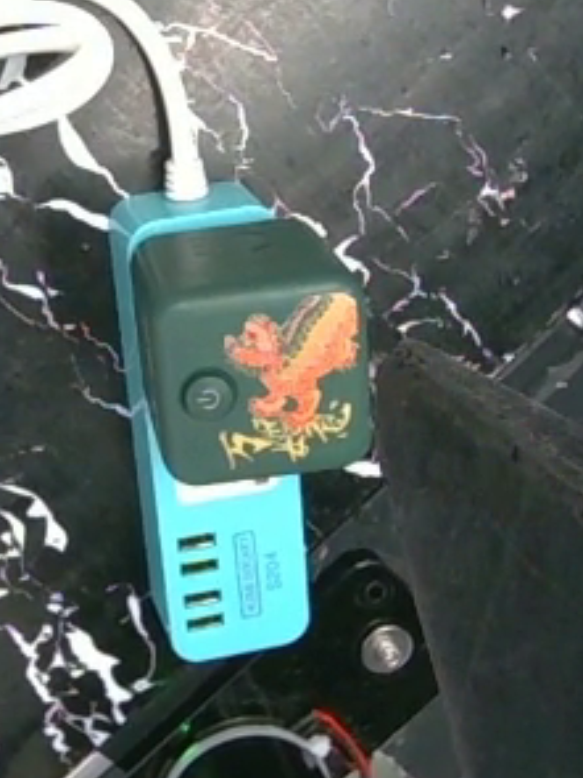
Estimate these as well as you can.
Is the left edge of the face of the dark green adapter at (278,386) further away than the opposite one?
no
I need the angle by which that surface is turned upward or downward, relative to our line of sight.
down by 24°
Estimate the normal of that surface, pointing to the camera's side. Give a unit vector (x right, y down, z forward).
(0.22, 0.40, -0.89)
